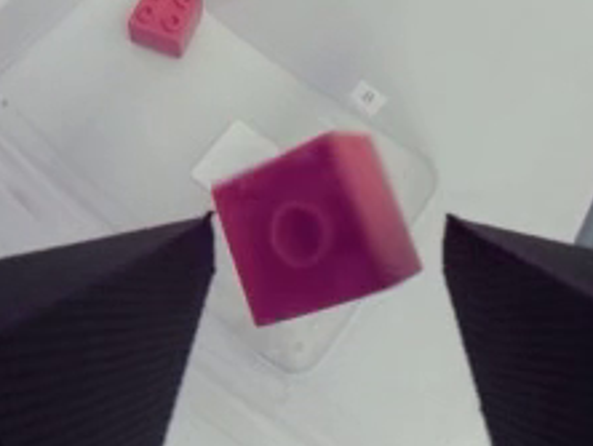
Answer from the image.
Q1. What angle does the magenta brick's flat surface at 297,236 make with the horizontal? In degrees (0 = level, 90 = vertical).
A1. 35°

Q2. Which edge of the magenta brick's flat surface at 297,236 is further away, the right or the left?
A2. The left edge

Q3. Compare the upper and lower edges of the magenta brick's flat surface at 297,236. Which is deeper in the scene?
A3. The lower edge

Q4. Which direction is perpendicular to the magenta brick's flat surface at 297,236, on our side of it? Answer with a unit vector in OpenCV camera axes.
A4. x=-0.30, y=0.21, z=-0.93

